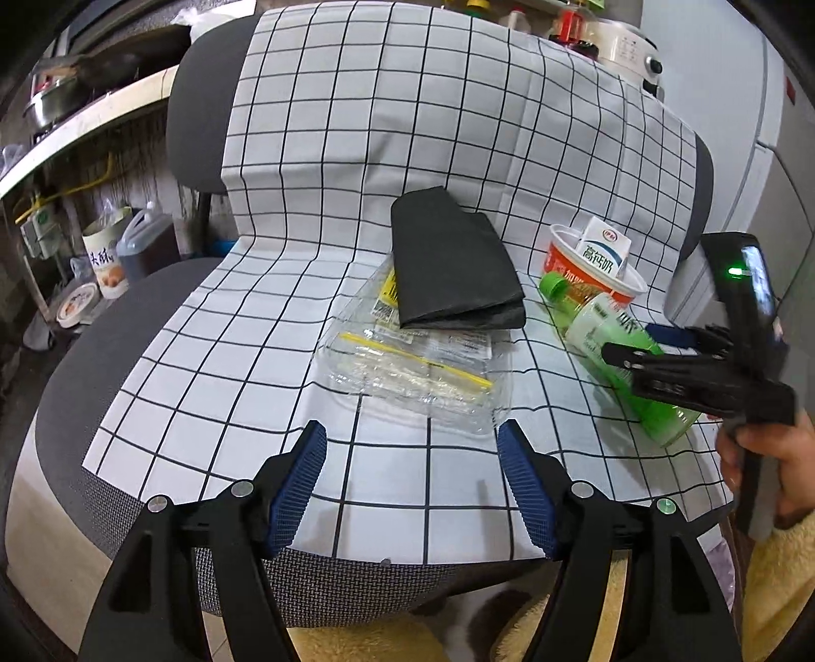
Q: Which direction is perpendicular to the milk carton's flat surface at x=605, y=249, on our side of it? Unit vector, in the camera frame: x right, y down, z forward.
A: [-0.27, 0.14, -0.95]
